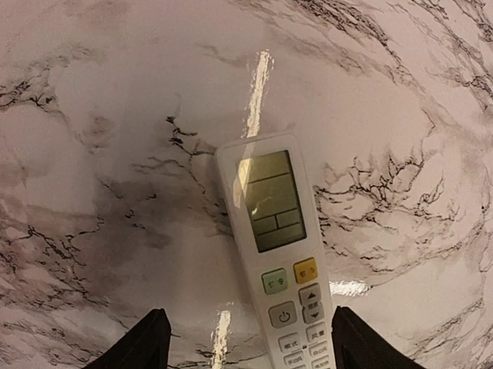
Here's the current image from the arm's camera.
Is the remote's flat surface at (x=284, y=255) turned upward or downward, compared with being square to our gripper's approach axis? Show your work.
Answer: Normal (right, down, forward): x=0.17, y=-0.01, z=-0.99
Fingers: x=0.01, y=-0.40, z=0.92
Result: Up.
